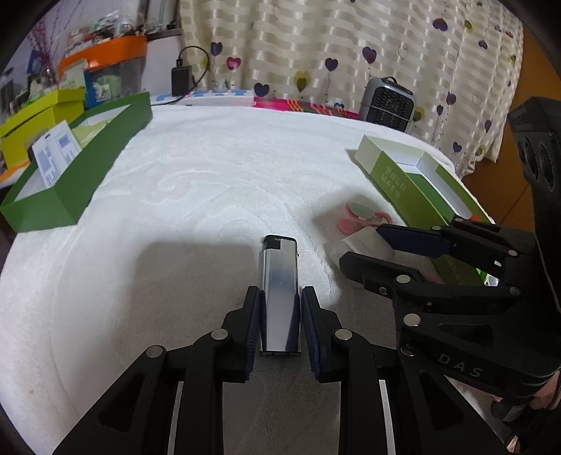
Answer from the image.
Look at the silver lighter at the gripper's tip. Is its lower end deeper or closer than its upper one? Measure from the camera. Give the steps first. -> Ends: lower (280, 355); upper (278, 234)
Axis, upper to lower (right, down, forward): x=0.02, y=0.75, z=-0.66
Result: closer
